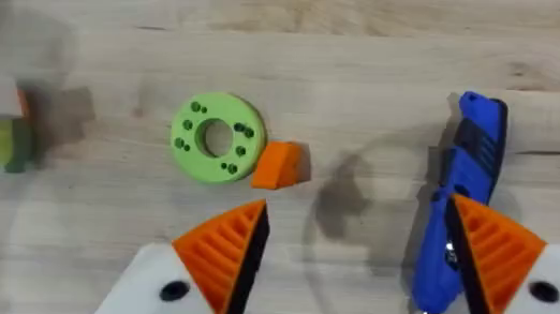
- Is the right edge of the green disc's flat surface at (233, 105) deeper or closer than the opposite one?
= closer
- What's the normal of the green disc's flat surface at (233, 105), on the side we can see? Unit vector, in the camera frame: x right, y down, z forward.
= (-0.24, -0.02, -0.97)
